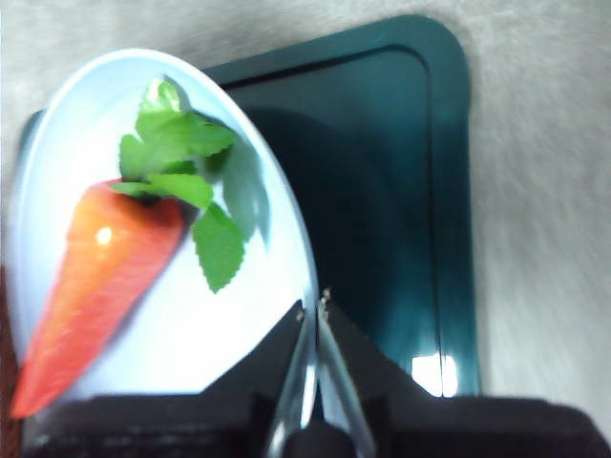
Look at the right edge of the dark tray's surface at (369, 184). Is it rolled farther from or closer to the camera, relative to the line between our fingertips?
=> closer
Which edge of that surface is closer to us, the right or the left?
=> right
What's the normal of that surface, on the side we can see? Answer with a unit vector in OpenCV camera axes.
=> [-0.47, 0.01, -0.88]
